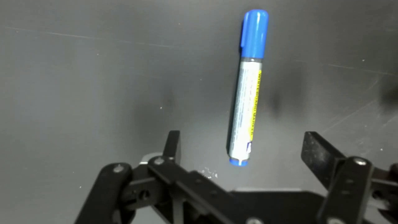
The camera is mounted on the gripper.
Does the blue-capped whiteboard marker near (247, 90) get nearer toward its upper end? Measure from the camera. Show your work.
Ends: upper (258, 9); lower (236, 165)
Axis, lower to upper (right, down, forward): (0.08, -0.97, -0.24)
Result: Yes

